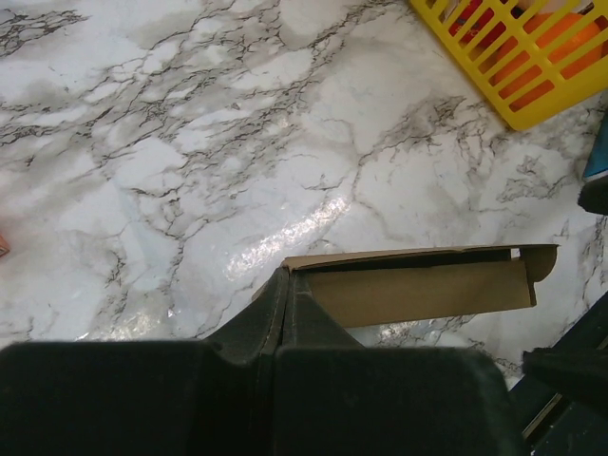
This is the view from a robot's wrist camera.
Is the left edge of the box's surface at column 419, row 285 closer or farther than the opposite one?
closer
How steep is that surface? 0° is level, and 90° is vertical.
12 degrees
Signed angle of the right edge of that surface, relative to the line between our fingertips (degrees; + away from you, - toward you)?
17
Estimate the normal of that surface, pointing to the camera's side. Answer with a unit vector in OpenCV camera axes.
[0.27, -0.10, -0.96]
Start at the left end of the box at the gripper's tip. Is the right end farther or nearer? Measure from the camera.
farther
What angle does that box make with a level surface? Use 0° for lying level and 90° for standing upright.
1 degree
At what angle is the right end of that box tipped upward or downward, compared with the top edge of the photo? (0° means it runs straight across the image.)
upward by 2 degrees
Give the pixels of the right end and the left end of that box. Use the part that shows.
column 562, row 278 and column 282, row 290
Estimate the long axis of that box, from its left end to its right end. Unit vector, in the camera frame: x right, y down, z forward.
[0.96, 0.01, 0.28]
